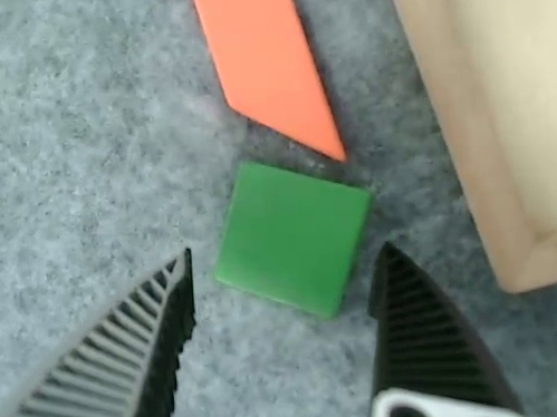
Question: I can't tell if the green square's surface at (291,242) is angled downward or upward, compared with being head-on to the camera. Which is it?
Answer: down

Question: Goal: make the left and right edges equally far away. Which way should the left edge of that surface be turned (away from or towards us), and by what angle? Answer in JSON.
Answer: {"turn": "towards", "degrees": 7}

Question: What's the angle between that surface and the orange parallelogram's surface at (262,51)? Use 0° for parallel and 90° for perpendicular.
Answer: 2°

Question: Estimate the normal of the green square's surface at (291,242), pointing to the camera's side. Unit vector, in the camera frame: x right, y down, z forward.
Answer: x=-0.15, y=0.08, z=-0.99

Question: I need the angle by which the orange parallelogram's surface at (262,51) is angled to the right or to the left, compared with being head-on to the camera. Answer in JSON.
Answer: {"direction": "left", "degrees": 13}

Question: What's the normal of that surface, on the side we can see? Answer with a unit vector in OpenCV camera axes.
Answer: x=-0.18, y=0.07, z=-0.98

